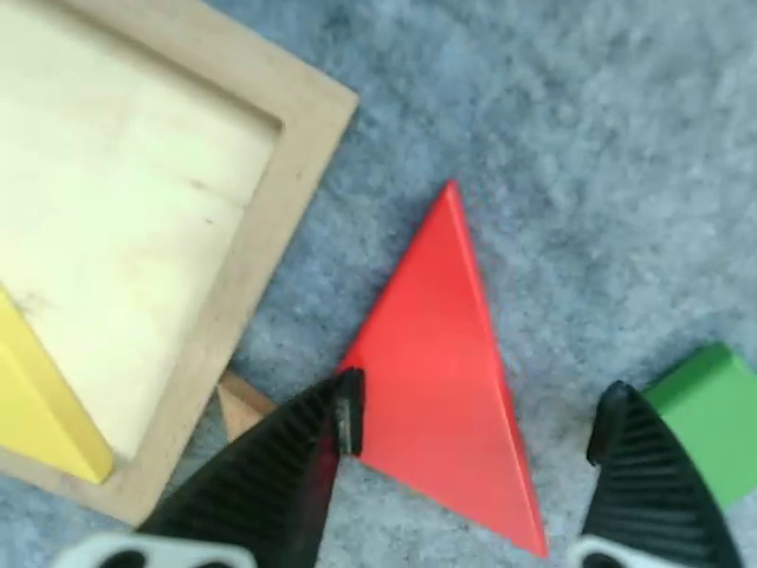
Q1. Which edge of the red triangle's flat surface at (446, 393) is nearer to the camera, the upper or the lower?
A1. Upper.

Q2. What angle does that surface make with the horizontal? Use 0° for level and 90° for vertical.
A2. 5 degrees.

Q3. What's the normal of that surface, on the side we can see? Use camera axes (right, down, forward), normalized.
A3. (-0.14, 0.45, -0.88)

